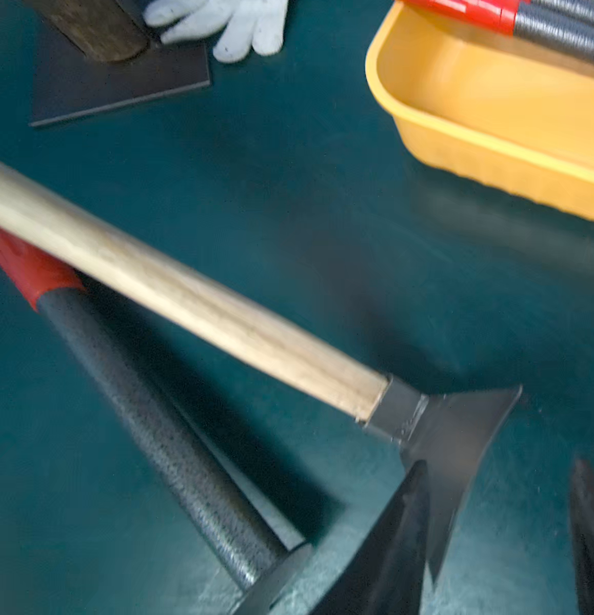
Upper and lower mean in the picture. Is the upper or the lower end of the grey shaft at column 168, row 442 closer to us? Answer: the lower end
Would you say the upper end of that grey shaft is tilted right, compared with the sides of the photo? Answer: no
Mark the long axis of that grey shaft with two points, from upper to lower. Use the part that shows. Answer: column 54, row 290 and column 268, row 574
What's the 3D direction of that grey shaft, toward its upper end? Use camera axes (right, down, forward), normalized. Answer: (-0.56, -0.60, 0.57)
